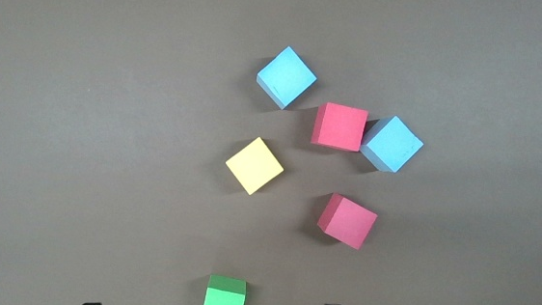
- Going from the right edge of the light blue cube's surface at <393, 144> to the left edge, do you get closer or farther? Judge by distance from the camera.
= closer
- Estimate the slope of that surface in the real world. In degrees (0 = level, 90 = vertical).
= 0 degrees
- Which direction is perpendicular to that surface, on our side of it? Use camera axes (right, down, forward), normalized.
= [0.08, 0.02, -1.00]
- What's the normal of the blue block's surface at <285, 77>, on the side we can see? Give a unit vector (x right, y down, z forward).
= [0.09, 0.04, -1.00]
